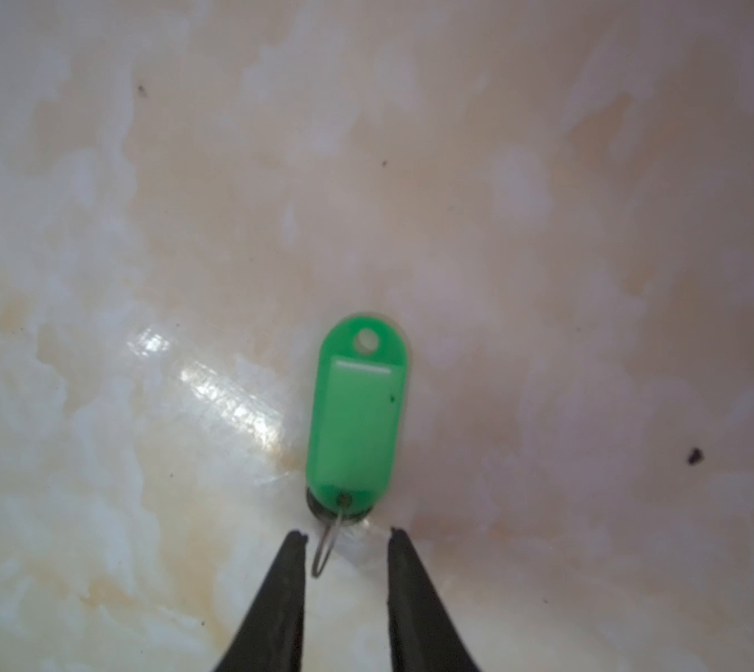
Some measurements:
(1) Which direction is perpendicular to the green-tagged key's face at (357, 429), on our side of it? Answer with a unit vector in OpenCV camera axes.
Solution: x=0.06, y=0.16, z=-0.99
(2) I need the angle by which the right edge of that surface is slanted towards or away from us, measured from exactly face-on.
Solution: 0°
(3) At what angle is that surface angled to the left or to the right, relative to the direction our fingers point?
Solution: 2° to the left
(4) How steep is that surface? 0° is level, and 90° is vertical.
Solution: 4°
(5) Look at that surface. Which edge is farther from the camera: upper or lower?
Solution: the lower edge
